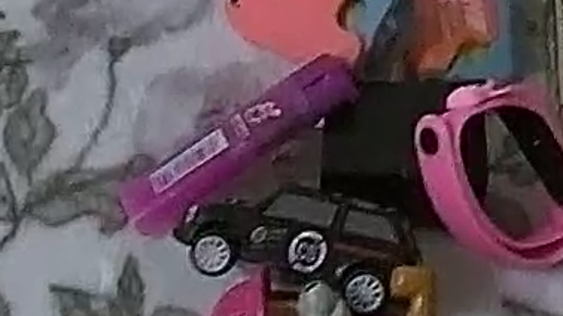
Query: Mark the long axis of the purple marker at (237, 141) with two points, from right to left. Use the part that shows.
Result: (349, 67) and (126, 218)
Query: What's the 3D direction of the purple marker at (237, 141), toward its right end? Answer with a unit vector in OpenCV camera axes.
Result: x=0.83, y=-0.55, z=-0.08
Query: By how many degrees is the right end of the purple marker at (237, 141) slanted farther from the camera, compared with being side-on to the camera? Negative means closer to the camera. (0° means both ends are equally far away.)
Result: -6
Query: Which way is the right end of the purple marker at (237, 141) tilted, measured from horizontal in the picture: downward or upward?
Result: Up
